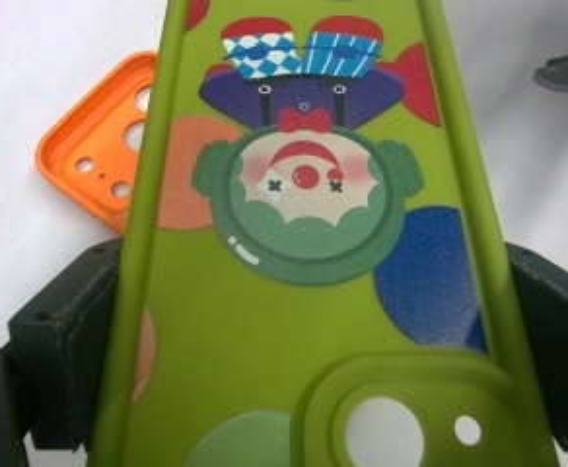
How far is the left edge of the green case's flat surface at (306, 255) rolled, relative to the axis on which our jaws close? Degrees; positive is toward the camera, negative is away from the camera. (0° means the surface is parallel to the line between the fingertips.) -2
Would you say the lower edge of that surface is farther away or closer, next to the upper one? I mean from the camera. closer
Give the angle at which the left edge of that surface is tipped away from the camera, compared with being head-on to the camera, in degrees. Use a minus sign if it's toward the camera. -4
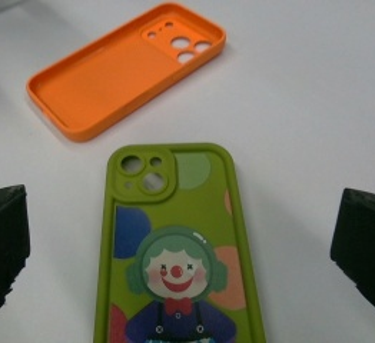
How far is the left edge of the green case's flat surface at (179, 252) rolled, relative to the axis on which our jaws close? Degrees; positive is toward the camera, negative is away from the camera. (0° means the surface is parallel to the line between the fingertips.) -4
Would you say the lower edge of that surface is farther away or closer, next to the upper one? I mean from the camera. closer
